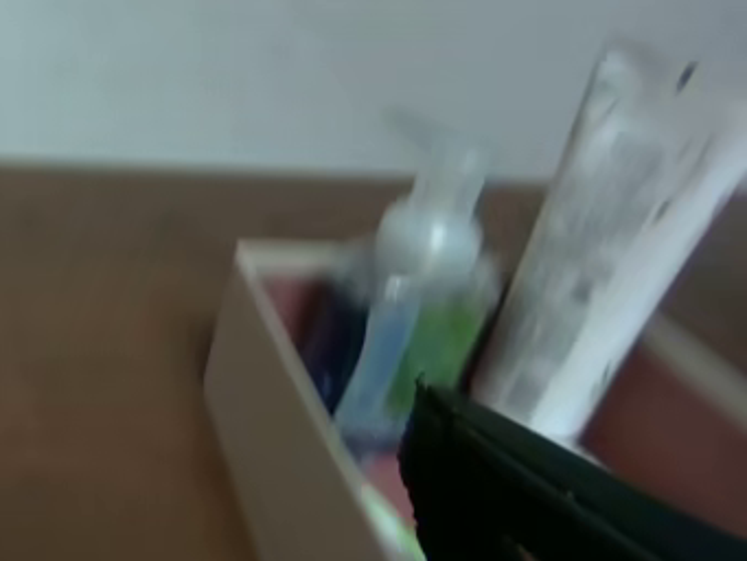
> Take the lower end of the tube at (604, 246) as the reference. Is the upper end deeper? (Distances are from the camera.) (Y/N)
N
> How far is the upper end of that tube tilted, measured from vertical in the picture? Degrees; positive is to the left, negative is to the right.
-24
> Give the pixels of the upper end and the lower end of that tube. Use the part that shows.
(690, 52) and (525, 426)
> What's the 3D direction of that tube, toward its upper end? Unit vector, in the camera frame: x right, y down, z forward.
(0.28, -0.88, -0.40)
